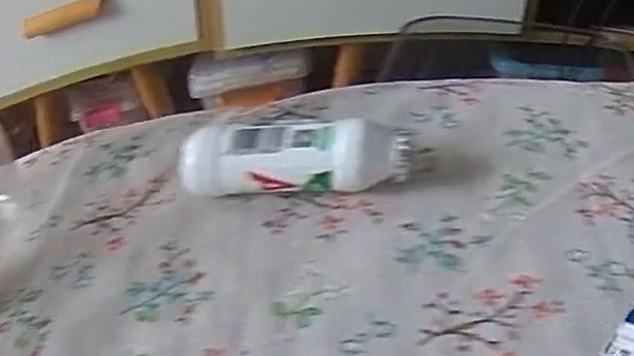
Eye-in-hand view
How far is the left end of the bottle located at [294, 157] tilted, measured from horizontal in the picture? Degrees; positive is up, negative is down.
-2
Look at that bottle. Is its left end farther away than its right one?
Yes
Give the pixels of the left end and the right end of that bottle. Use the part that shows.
[179, 165] and [410, 157]
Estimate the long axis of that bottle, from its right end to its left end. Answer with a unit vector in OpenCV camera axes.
(-0.99, -0.03, 0.16)
